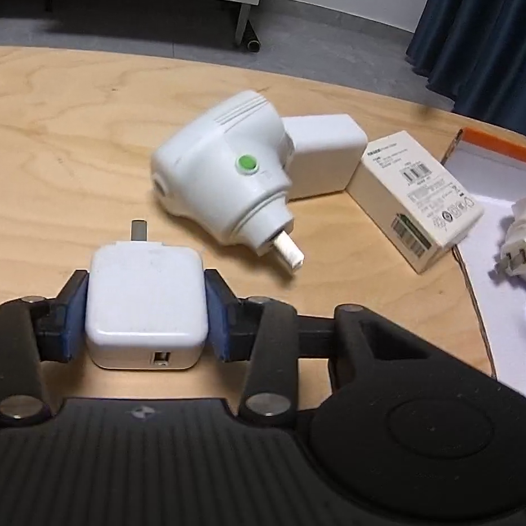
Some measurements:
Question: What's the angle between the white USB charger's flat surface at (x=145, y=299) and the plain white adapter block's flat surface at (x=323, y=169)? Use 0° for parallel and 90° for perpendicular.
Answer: 89°.

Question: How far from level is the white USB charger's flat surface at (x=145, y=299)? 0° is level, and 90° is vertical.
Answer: 7°.

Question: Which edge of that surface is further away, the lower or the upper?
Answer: The upper edge.

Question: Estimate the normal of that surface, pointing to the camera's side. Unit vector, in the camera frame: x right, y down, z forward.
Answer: [0.22, -0.64, -0.73]

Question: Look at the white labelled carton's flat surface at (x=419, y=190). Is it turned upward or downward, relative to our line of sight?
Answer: Upward.

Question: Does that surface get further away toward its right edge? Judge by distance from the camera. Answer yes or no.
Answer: Yes.

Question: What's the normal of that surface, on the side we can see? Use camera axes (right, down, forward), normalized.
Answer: [0.29, -0.55, -0.78]

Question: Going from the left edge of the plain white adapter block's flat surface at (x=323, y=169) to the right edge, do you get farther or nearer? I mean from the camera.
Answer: Farther.

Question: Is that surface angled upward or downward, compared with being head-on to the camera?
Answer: Downward.

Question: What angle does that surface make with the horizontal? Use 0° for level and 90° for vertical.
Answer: 85°.

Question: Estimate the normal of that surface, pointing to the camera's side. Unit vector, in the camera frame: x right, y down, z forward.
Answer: [0.31, 0.77, -0.56]

